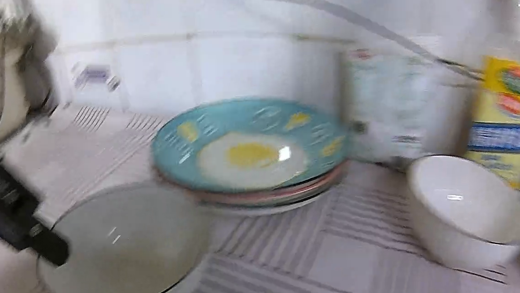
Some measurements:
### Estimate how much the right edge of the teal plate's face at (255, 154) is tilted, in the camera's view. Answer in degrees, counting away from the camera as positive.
-3

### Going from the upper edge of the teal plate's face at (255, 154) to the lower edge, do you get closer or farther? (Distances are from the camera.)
closer

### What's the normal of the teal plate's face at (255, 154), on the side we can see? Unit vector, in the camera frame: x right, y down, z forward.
x=-0.02, y=-0.87, z=-0.50

